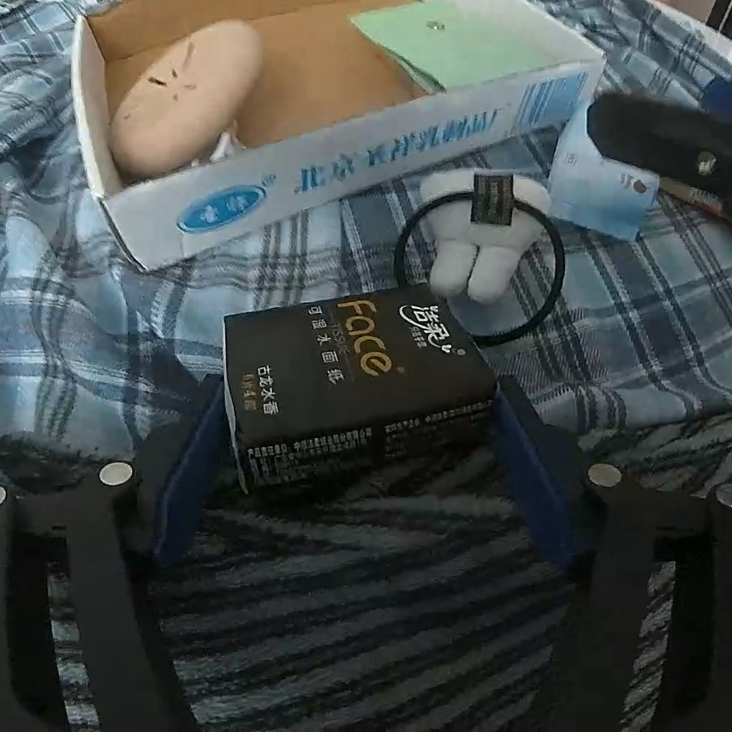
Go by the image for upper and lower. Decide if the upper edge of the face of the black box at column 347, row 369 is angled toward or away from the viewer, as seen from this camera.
Away from the viewer
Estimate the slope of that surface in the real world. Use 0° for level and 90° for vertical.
20 deg
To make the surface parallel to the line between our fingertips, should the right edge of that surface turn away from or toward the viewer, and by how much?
Turn it toward the viewer by 1 deg
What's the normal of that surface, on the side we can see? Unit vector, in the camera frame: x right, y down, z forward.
[0.05, -0.67, -0.74]
